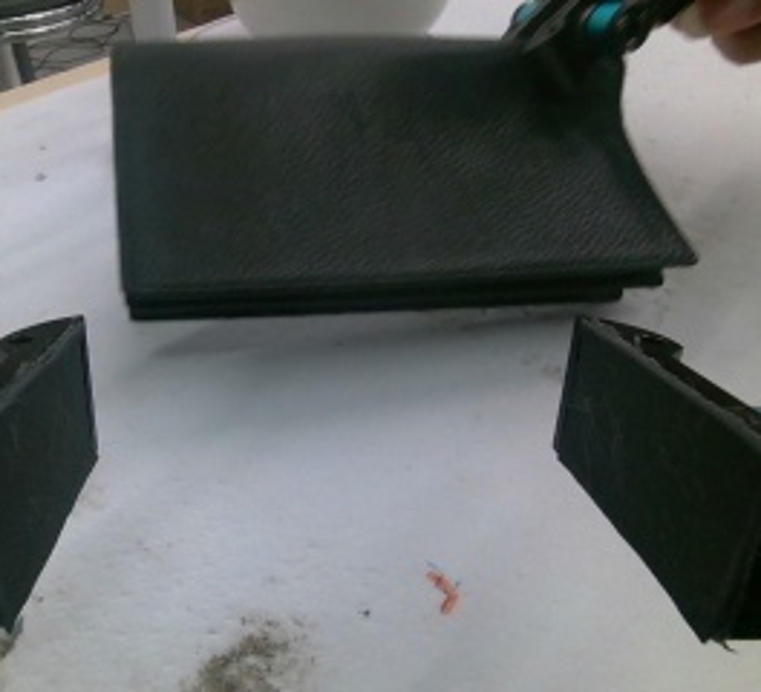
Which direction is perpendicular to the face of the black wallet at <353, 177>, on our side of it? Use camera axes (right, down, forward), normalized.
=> (0.20, -0.47, -0.86)
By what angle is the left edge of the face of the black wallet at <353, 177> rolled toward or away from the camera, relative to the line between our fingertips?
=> 3° toward the camera
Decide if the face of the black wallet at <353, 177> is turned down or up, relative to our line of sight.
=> up
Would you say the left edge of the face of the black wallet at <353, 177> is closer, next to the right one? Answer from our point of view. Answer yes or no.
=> yes
